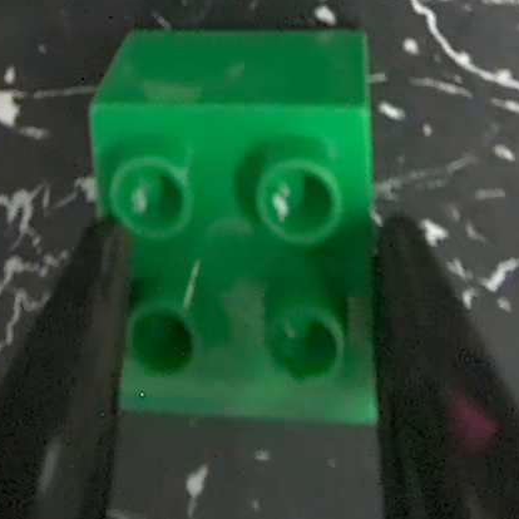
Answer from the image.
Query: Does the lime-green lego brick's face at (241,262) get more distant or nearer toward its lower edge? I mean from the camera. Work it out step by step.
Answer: Normal (right, down, forward): (-0.07, 0.52, -0.85)
Result: More distant.
